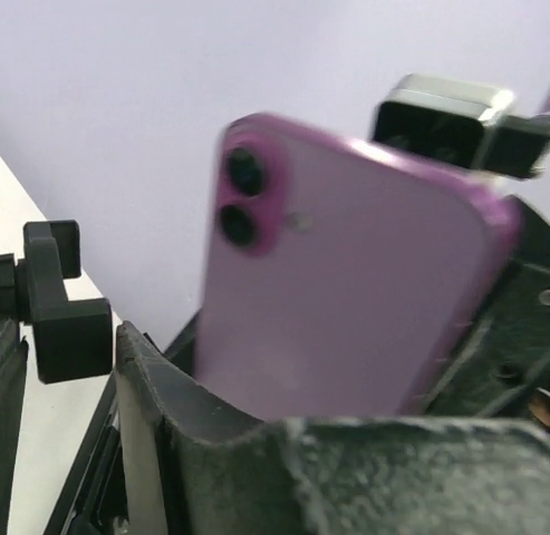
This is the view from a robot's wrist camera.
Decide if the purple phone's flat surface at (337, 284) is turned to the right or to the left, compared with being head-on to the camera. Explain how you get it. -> Normal (right, down, forward): (-0.58, 0.38, -0.72)
Result: left
